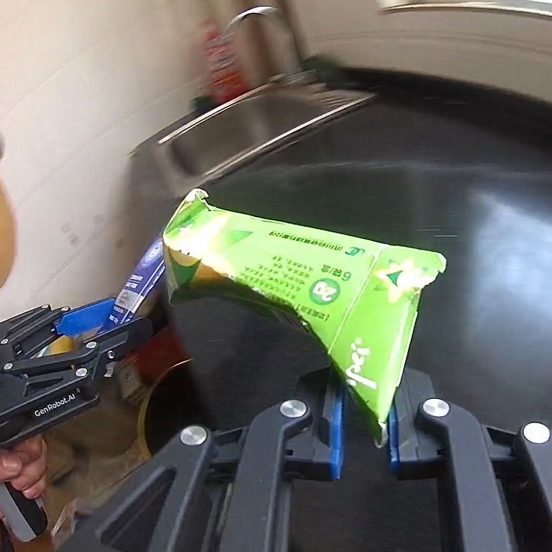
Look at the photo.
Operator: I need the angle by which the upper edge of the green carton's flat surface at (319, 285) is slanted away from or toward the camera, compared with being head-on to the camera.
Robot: 39° away
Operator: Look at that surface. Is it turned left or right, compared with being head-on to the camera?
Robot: Left
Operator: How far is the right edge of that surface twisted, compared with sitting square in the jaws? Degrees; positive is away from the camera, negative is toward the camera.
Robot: -7
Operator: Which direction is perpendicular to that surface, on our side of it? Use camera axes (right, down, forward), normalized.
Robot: x=-0.32, y=-0.63, z=-0.70
